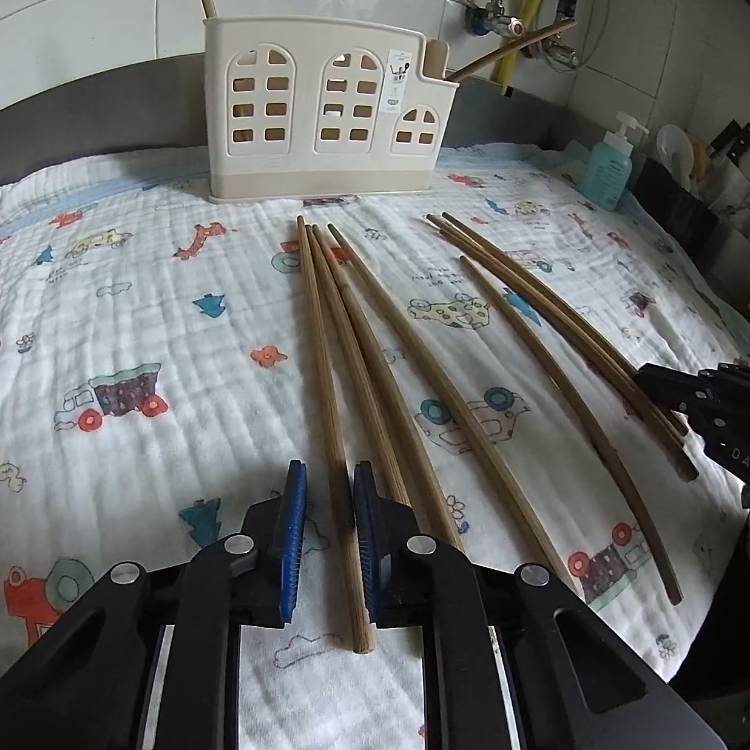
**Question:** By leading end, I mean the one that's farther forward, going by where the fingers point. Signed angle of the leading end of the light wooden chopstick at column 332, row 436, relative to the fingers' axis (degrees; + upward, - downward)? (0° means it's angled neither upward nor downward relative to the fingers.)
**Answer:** 39

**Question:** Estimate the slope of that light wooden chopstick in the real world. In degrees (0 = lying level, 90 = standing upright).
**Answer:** 1°

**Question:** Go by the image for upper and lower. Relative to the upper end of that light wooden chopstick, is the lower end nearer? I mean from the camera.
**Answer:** Yes

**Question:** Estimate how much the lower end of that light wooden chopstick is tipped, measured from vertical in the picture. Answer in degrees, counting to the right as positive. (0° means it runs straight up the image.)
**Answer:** 8

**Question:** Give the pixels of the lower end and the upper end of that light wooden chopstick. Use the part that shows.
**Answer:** column 364, row 653 and column 301, row 216

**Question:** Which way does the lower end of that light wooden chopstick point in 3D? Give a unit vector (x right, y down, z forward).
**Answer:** x=0.19, y=0.80, z=-0.57

